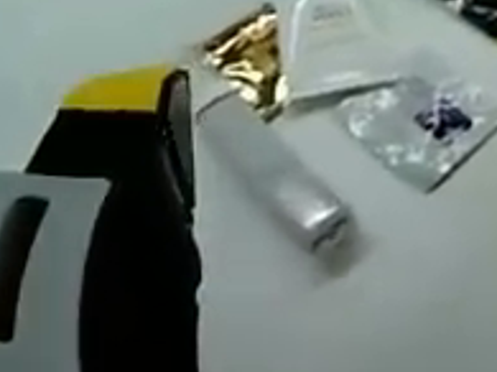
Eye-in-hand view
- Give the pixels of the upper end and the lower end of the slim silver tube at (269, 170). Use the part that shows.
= (206, 97) and (338, 238)
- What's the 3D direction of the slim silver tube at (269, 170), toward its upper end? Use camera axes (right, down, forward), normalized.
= x=-0.57, y=-0.68, z=0.46
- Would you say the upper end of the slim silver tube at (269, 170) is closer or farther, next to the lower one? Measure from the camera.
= Farther.
